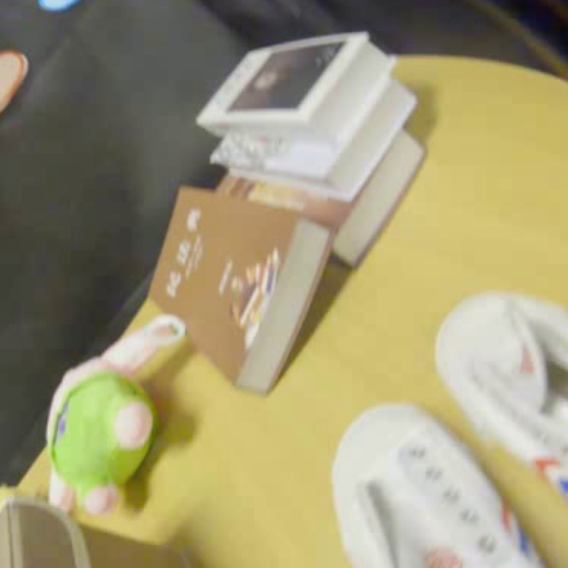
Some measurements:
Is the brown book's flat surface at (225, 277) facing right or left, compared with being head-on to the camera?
Left.
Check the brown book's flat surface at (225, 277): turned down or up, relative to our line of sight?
Up.
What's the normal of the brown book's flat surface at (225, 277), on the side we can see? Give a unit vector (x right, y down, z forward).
(-0.78, -0.29, -0.56)
